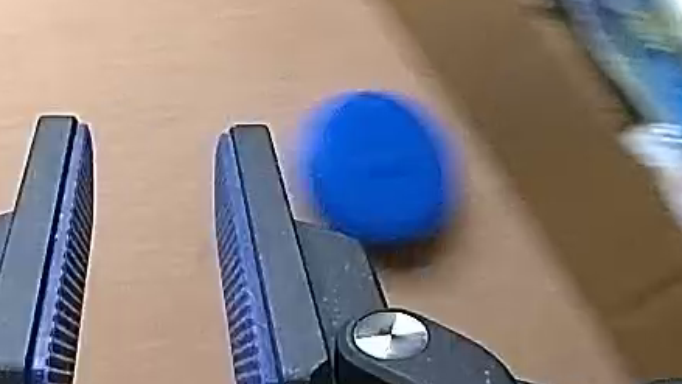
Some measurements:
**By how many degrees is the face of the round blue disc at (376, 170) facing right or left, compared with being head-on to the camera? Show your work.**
Normal (right, down, forward): [0.34, -0.35, -0.87]
Result: right by 23 degrees

